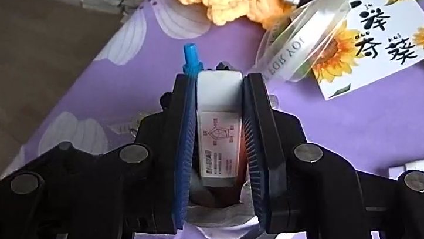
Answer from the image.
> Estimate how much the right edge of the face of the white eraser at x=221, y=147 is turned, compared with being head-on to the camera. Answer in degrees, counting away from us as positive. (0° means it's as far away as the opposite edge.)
-1
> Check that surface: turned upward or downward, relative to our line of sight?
downward
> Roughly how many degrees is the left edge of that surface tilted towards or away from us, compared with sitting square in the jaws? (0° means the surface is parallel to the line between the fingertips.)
away from us by 1 deg
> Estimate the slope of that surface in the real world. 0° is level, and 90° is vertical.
57 deg
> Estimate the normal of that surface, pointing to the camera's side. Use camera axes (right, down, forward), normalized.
[-0.04, 0.41, -0.91]
